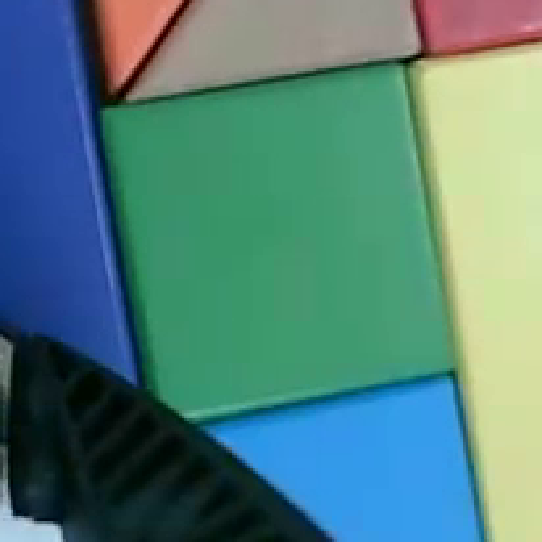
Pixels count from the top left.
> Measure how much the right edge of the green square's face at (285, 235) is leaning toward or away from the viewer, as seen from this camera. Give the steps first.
Normal (right, down, forward): x=0.25, y=0.00, z=-0.97
Result: 15 degrees away.
